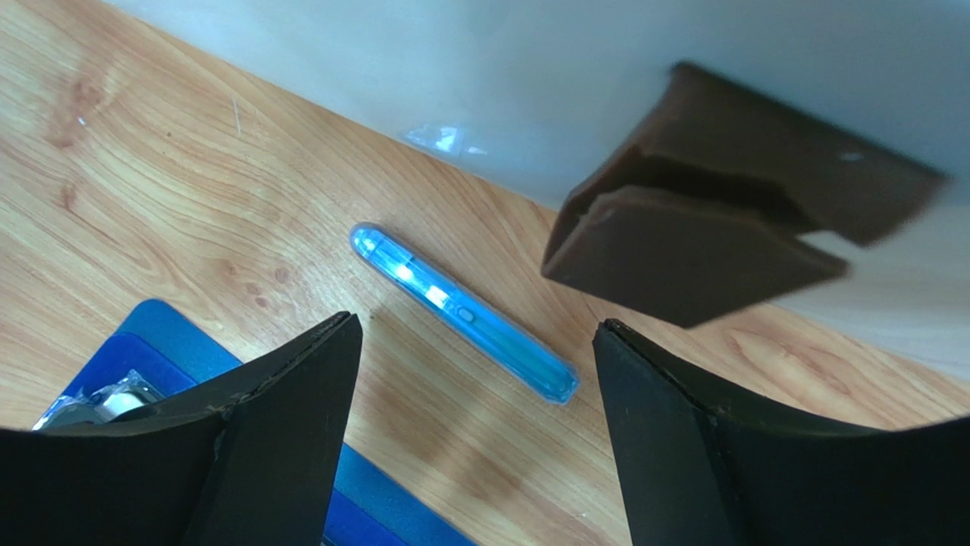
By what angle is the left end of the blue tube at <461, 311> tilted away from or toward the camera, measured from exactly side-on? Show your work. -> Ends: left <352, 229>; right <573, 394>
Axis, right to left (right, down, forward): x=-0.80, y=-0.58, z=0.13
Result: 8 degrees away from the camera
